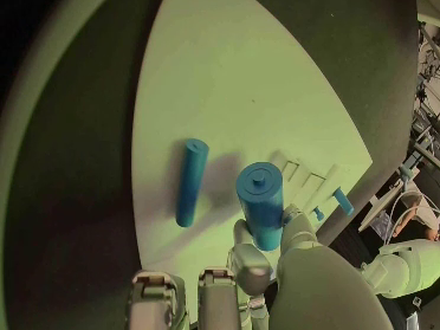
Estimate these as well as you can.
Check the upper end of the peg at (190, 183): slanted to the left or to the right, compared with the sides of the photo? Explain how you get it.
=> Ends: upper (200, 140); lower (183, 227)
Result: to the right
